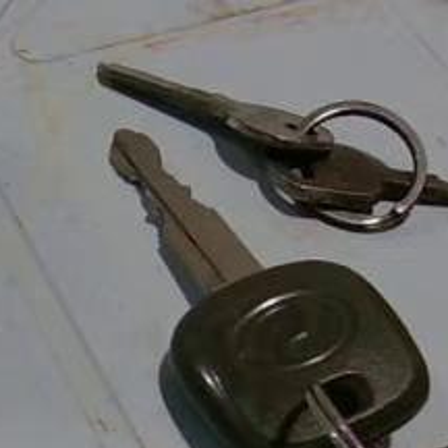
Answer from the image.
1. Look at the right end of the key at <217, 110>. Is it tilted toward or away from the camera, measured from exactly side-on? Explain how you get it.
Ends: right <331, 147>; left <97, 71>
Axis, left to right (right, down, forward): [0.93, 0.29, -0.23]
Result: toward
